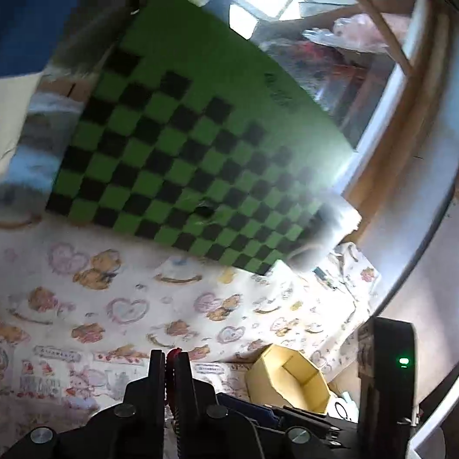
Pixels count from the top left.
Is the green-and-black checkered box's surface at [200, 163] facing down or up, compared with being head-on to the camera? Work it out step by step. Normal (right, down, forward): (0.42, 0.53, -0.73)
Result: down
